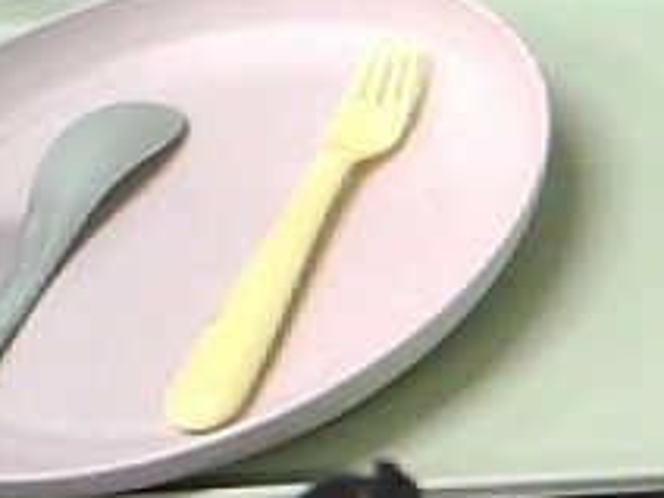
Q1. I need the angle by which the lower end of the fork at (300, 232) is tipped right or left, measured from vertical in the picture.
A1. 31 degrees left.

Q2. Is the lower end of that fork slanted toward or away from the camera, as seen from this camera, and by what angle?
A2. 42 degrees toward.

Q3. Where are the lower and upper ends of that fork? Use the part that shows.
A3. (181, 429) and (412, 45)

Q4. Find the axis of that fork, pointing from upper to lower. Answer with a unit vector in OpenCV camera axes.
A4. [-0.36, 0.66, -0.66]

